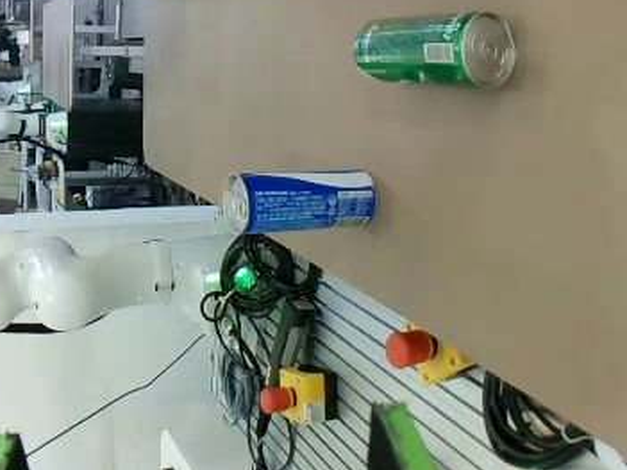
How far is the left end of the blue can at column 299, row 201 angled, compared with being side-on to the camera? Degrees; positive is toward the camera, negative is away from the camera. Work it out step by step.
Ends: left column 222, row 203; right column 376, row 199
Axis, right to left (right, down, forward): (-0.91, 0.04, -0.42)
Result: 24
